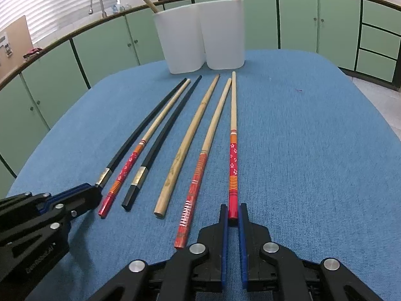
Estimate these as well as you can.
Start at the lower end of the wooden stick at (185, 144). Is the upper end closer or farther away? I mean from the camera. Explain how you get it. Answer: Ends: upper (218, 74); lower (157, 217)
Axis, lower to upper (right, down, forward): x=0.23, y=-0.69, z=0.69
Result: Farther away.
